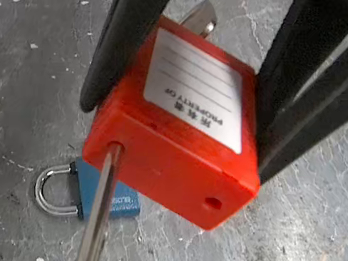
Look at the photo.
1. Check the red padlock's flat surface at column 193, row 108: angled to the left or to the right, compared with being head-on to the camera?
right
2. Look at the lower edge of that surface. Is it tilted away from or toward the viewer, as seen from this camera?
toward
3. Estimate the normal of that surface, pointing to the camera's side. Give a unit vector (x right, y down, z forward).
(0.54, -0.57, -0.62)
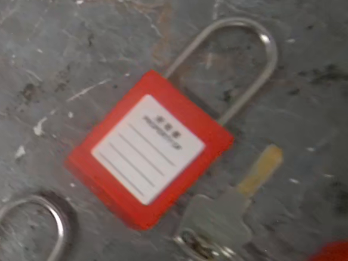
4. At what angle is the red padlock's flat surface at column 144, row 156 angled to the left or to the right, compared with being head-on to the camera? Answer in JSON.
{"direction": "right", "degrees": 15}
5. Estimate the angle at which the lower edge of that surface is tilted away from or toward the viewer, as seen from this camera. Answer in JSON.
{"direction": "toward", "degrees": 8}
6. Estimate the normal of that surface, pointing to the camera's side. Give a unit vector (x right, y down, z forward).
(0.31, -0.18, -0.93)
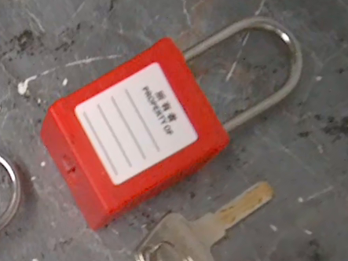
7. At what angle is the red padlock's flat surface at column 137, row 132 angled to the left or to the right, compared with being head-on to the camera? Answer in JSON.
{"direction": "right", "degrees": 18}
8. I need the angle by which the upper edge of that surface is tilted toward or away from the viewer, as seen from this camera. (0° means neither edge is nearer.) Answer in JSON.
{"direction": "away", "degrees": 24}
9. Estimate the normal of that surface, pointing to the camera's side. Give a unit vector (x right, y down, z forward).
(0.34, -0.38, -0.86)
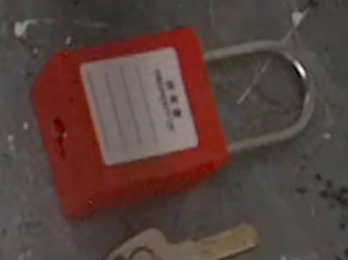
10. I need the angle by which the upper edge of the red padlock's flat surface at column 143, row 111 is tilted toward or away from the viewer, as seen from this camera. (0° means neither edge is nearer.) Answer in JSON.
{"direction": "away", "degrees": 27}
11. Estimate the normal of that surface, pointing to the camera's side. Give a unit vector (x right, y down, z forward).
(0.45, -0.39, -0.80)
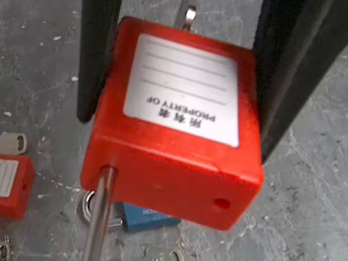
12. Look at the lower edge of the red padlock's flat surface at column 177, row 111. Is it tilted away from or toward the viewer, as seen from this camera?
toward
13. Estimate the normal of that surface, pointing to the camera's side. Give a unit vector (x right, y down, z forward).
(0.28, -0.55, -0.78)
